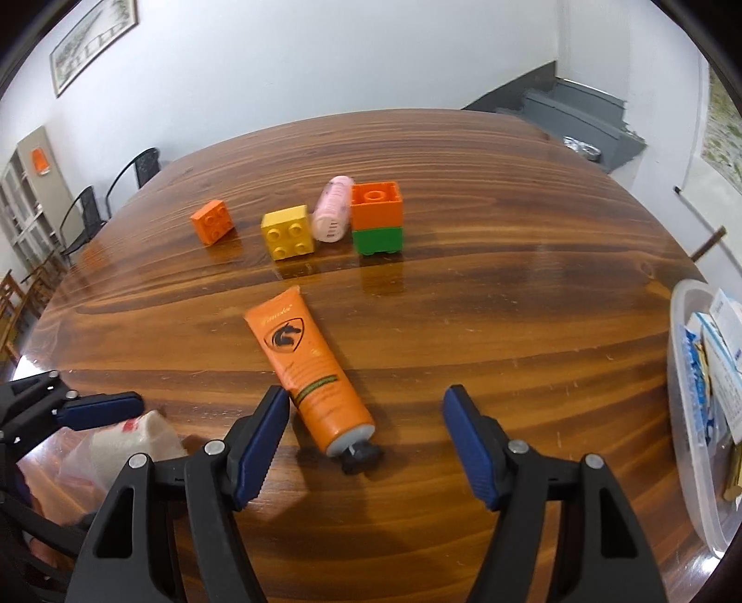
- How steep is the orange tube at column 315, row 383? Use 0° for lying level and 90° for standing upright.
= 2°
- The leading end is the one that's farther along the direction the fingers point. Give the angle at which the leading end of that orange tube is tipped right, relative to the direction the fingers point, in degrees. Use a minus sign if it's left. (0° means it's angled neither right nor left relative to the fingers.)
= -36
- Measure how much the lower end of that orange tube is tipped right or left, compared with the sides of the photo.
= right by 30°
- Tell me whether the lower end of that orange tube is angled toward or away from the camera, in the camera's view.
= toward the camera
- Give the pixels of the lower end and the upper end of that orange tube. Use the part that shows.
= column 366, row 465 and column 268, row 298
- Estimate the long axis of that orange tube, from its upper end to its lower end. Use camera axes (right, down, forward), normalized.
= [0.54, 0.58, -0.62]
